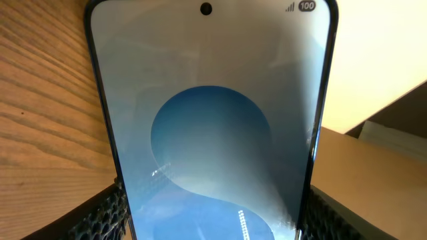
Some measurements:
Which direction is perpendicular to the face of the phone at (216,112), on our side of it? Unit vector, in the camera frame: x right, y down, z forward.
(-0.06, 0.32, -0.94)

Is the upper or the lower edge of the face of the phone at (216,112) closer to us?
upper

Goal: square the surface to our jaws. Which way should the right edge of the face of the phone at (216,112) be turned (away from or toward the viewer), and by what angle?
turn it away from the viewer by 3 degrees

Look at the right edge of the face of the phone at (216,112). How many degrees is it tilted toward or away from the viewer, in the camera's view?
toward by 3 degrees

